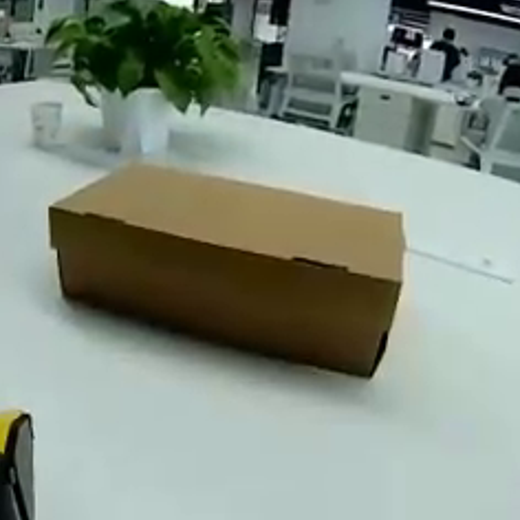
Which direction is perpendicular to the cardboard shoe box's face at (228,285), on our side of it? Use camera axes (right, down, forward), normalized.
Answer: x=-0.27, y=0.44, z=-0.86
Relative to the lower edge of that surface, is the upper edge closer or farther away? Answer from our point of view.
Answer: closer
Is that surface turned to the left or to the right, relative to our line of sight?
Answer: to the left
